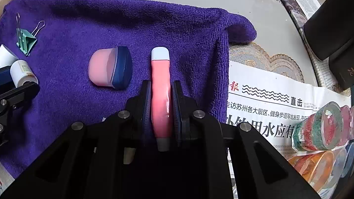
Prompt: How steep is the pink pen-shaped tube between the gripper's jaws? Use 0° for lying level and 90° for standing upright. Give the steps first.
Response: Ends: upper (159, 46); lower (163, 151)
Axis, lower to upper (right, down, forward): x=-0.07, y=-0.98, z=0.19
Up: x=0.09, y=-0.19, z=-0.98
Result: 1°

